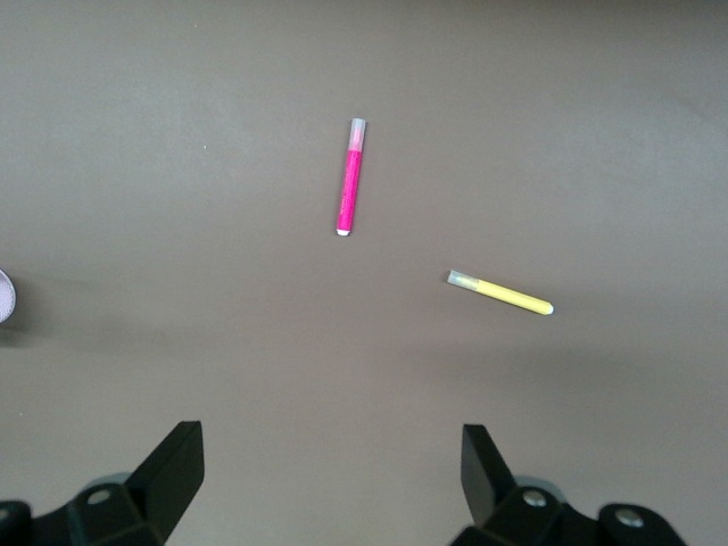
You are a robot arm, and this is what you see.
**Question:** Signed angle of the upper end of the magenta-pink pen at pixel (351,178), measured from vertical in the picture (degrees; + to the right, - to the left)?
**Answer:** 8

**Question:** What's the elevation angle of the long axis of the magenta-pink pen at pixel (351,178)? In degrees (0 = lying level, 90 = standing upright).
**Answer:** 3 degrees

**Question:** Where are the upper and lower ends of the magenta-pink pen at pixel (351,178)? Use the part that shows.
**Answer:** (359,118) and (343,235)

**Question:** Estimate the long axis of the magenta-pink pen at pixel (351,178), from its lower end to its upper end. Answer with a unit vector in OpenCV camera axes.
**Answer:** x=0.14, y=-0.98, z=-0.12

